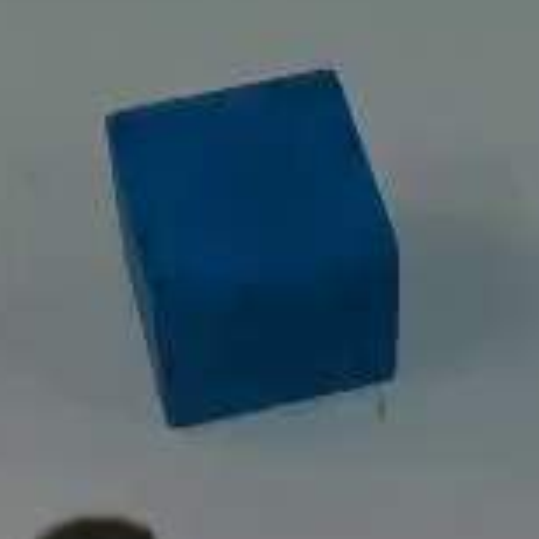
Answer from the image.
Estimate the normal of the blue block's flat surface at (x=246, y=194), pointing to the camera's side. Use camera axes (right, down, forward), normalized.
[-0.03, -0.55, -0.83]

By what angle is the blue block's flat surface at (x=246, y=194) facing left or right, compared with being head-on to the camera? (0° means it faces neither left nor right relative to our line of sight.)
Left by 3°

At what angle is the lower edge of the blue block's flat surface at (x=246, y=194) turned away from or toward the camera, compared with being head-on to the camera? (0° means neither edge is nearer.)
Toward by 36°

